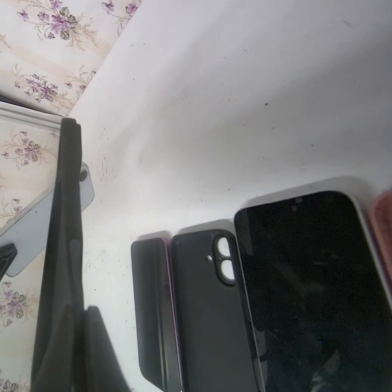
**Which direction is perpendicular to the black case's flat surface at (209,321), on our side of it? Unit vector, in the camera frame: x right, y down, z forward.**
x=-0.67, y=-0.12, z=-0.73

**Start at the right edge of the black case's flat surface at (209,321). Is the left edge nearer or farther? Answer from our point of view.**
farther

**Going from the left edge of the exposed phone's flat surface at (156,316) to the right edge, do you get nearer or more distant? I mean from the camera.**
nearer

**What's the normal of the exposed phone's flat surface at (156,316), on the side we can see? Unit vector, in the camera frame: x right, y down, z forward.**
x=-0.67, y=-0.09, z=-0.74

